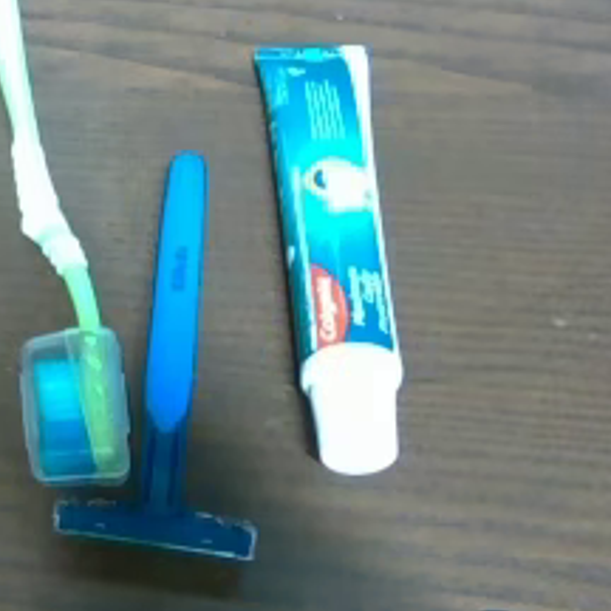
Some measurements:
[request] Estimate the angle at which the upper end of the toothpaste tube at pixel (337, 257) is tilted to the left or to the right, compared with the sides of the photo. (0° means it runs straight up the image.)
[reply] 7° left
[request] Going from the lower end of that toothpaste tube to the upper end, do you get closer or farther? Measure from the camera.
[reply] Farther
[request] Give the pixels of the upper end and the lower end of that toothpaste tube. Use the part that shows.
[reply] (311, 37) and (361, 474)
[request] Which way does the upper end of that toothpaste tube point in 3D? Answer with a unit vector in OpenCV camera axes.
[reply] x=-0.07, y=-0.80, z=0.59
